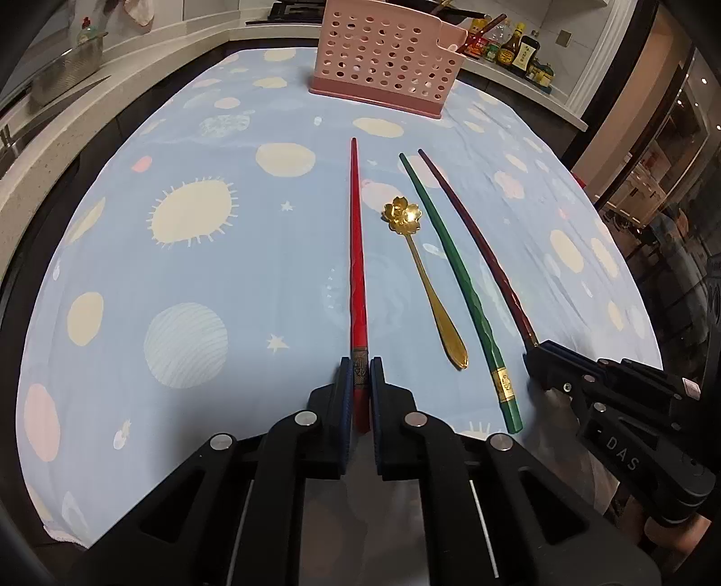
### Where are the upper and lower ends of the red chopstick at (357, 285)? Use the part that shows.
(353, 137) and (362, 433)

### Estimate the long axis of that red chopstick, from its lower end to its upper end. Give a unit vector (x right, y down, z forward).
(-0.03, -0.86, 0.51)

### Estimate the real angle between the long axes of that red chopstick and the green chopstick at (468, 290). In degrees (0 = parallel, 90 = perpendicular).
10 deg

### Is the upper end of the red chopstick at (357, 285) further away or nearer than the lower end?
further away

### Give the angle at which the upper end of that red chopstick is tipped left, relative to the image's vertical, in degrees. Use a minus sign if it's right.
2

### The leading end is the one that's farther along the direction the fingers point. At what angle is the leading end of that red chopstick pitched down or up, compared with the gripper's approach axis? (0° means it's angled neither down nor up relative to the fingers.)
up by 44 deg

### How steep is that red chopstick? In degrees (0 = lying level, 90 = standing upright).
1 deg

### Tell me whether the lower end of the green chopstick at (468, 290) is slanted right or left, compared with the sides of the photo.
right

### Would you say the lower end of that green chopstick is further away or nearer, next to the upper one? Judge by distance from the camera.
nearer

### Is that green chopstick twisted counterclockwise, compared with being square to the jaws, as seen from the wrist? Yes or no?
yes

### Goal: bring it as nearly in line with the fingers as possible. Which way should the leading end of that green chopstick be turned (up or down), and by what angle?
turn it down by 46 deg

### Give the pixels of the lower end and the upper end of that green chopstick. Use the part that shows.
(516, 433) and (400, 153)

